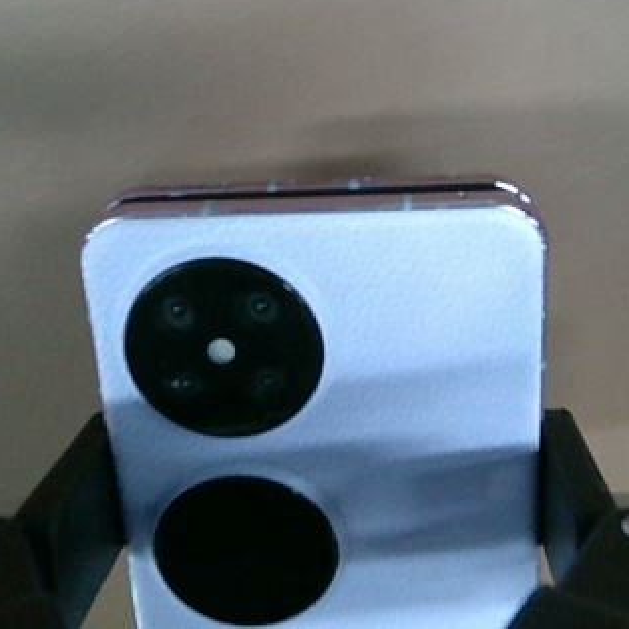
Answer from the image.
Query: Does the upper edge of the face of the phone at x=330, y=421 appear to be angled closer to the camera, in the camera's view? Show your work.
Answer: Normal (right, down, forward): x=-0.02, y=0.42, z=-0.91
Result: yes
